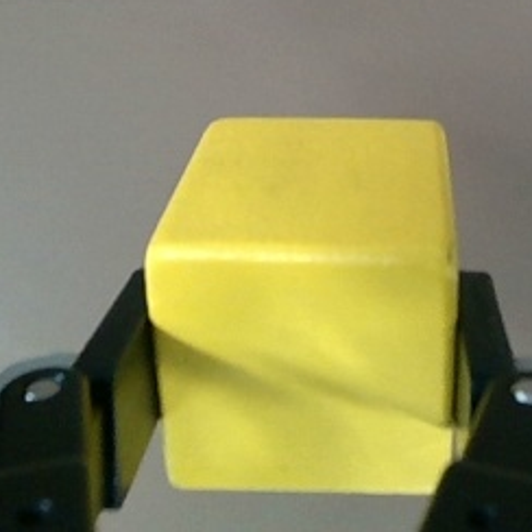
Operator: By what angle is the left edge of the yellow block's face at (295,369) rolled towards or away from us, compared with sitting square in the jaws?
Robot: 3° away from us
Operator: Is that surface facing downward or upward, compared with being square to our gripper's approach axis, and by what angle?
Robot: 9° downward
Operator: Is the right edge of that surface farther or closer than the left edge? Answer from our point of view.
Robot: closer
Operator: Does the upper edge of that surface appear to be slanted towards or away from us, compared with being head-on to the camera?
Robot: towards us
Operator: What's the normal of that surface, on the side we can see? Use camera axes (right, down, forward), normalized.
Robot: [-0.16, 0.53, -0.83]
